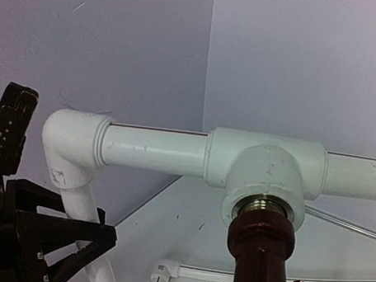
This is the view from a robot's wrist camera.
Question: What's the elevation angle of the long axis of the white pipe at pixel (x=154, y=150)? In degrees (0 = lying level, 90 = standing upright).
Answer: 2 deg

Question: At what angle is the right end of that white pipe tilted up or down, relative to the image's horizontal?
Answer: 8 deg down

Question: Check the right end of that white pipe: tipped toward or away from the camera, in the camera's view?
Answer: Toward the camera

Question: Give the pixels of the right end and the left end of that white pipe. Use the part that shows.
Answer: (x=205, y=157) and (x=102, y=143)

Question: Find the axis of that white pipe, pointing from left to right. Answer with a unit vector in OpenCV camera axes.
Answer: x=0.97, y=0.12, z=-0.22

